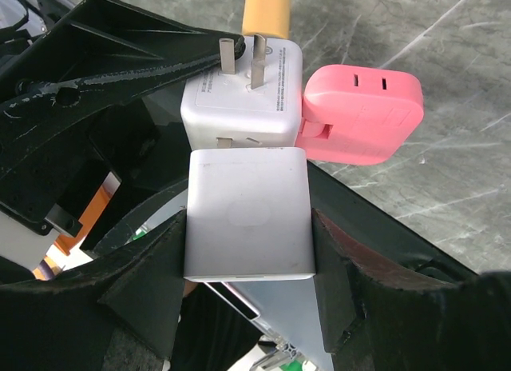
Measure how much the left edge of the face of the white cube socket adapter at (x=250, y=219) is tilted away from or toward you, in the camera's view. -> 1° away.
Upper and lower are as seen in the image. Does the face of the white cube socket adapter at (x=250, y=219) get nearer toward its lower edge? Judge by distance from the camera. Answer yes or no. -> Yes.
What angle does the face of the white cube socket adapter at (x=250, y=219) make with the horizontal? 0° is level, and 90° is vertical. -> 70°.
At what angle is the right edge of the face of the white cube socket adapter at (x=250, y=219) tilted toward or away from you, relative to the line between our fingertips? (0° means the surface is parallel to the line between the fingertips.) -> 2° away.
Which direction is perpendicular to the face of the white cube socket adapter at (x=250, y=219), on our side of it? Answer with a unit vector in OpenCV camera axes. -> [0.00, -0.33, -0.94]
